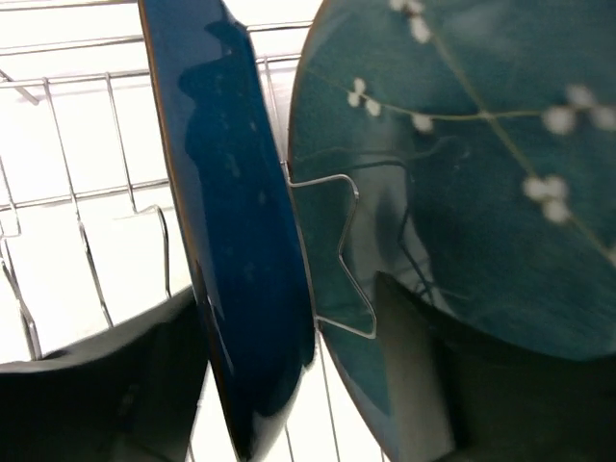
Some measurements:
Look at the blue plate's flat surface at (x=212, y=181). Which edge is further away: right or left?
the right edge
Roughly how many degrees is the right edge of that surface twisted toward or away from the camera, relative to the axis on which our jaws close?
46° away from the camera
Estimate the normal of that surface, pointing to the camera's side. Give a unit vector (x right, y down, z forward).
x=0.71, y=-0.13, z=-0.70
